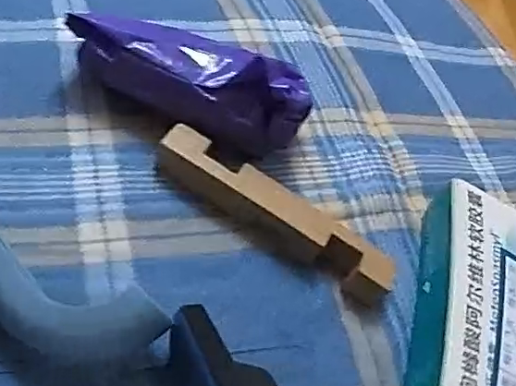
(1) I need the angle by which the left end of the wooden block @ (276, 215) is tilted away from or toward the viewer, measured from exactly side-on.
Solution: 5 degrees toward the viewer
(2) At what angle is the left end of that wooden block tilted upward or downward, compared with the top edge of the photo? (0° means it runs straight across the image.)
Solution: 31 degrees upward
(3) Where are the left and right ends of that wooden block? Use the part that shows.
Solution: (156, 145) and (393, 288)
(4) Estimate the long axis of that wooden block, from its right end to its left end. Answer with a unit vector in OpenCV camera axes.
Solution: (-0.86, -0.51, -0.04)
